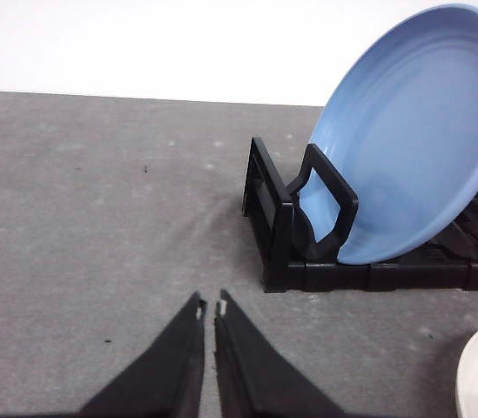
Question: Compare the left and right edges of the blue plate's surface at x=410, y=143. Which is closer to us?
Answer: right

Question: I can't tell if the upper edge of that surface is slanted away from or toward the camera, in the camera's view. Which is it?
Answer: away

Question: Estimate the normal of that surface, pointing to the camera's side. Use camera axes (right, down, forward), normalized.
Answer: (-0.91, -0.26, -0.32)

